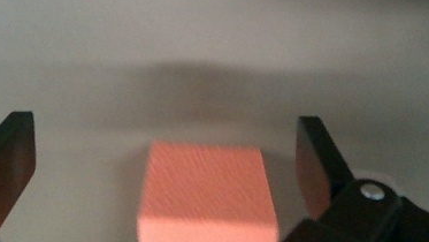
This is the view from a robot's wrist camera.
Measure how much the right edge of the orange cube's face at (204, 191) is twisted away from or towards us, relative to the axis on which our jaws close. Away by 4 degrees.
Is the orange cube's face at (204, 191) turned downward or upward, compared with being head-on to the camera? Up.
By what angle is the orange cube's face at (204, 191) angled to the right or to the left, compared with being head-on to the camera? Right by 6 degrees.
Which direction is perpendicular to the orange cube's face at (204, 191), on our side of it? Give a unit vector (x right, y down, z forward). x=0.07, y=-0.86, z=-0.51
